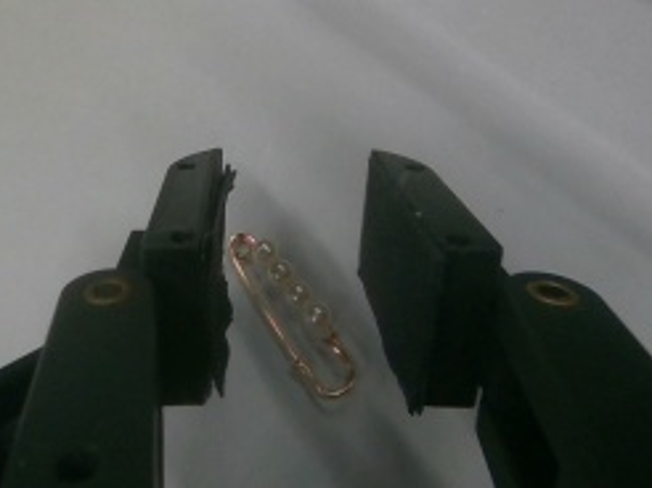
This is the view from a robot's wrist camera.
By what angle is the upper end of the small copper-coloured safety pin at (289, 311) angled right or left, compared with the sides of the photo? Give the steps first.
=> Ends: upper (239, 232); lower (344, 396)
Result: 33 deg left
